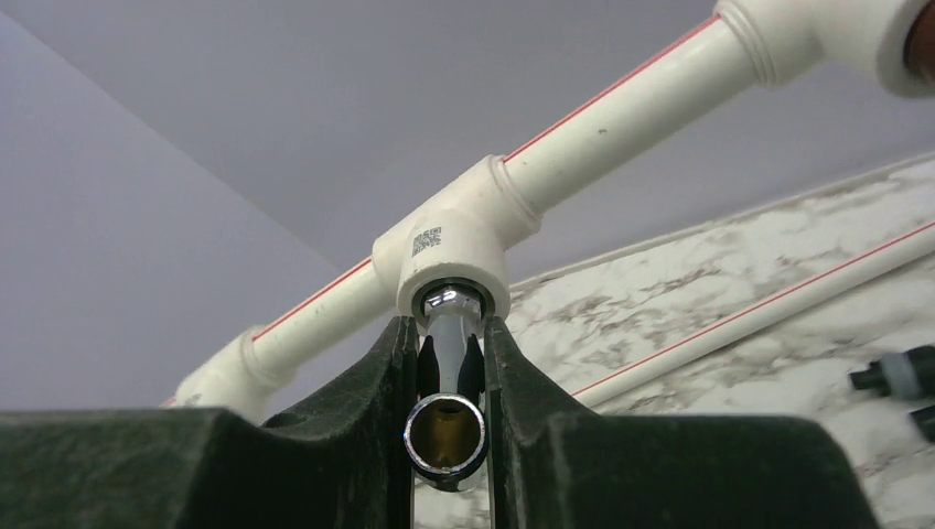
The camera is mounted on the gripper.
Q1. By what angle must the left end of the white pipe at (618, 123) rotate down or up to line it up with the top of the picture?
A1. Turn it 34° up

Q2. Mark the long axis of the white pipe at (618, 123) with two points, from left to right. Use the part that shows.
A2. (518, 192) and (740, 40)

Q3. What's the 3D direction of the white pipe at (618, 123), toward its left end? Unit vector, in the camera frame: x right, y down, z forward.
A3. [-0.79, 0.51, 0.35]

